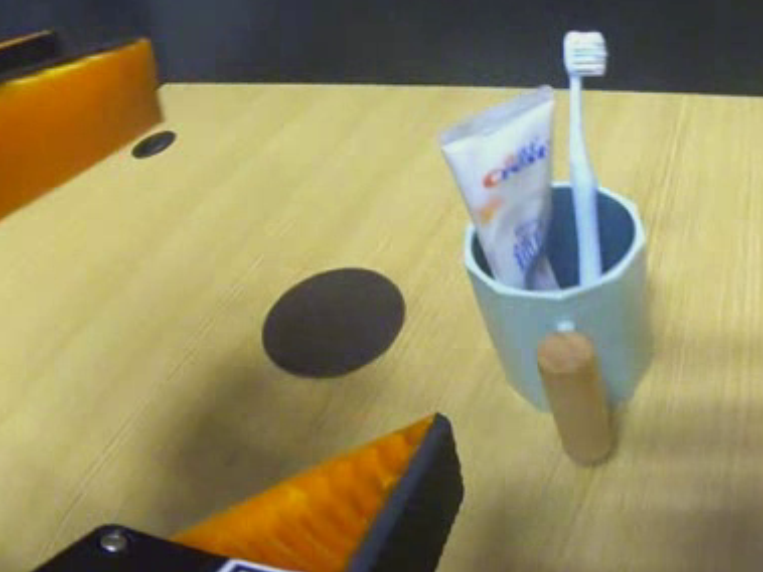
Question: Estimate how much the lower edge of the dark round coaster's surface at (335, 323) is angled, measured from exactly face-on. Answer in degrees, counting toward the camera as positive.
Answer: 40

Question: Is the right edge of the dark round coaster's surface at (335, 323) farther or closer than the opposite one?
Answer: closer

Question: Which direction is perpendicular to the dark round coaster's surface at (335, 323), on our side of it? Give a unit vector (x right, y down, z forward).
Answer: [-0.32, -0.64, -0.70]

